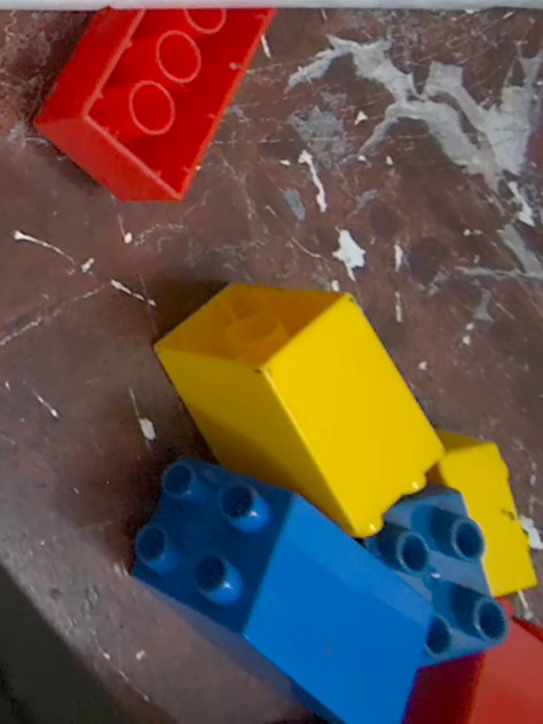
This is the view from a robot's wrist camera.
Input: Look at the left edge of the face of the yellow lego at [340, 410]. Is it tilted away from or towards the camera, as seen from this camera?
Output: towards
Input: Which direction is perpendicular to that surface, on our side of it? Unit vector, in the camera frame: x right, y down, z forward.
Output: (0.73, 0.06, -0.68)
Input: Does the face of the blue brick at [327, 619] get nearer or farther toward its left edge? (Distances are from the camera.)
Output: nearer
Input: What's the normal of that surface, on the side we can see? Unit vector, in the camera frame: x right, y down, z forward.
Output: (0.73, 0.06, -0.68)
